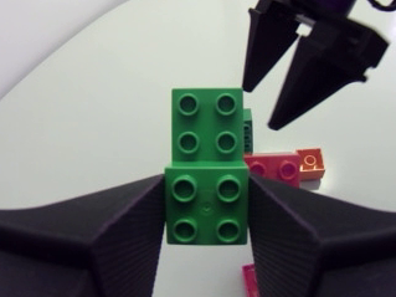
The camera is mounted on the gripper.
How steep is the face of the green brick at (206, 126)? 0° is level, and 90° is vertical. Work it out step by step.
Normal (right, down, forward): (-0.06, 0.00, -1.00)
Up: (-0.16, -0.60, -0.78)
Result: 38 degrees
